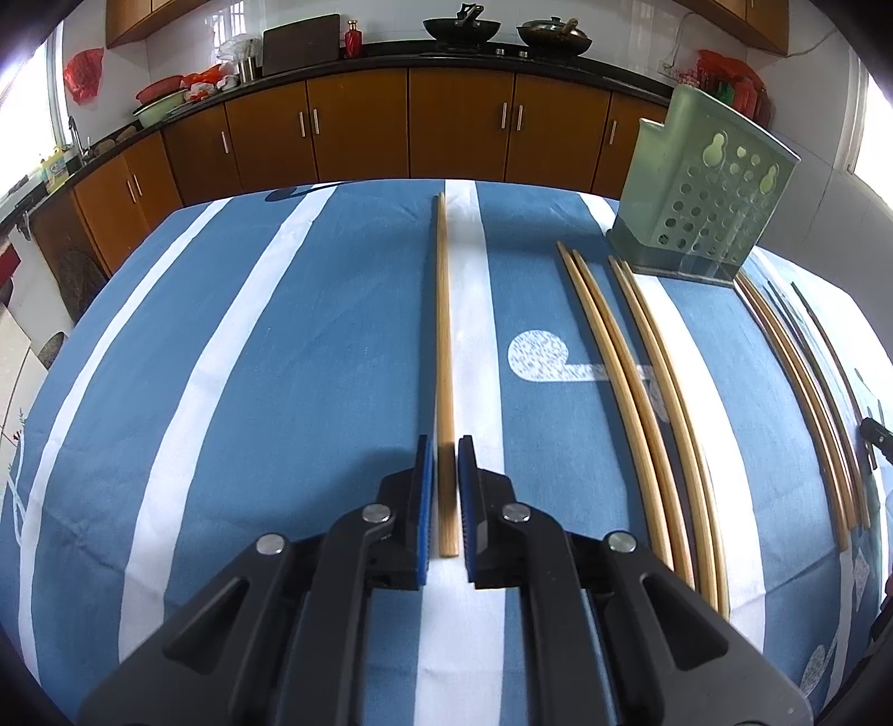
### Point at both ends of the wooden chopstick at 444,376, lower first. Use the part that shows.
447,558 and 441,194

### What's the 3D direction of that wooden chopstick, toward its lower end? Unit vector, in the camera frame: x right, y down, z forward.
x=0.02, y=0.77, z=-0.64

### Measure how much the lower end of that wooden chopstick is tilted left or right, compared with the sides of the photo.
right by 1°

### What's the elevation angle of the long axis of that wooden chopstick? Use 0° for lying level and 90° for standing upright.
1°

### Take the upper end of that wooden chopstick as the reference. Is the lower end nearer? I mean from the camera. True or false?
true

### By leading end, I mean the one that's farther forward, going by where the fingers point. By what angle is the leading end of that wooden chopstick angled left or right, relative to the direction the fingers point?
left by 1°

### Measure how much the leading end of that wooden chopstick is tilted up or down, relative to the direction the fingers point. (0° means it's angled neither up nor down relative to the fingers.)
up by 35°

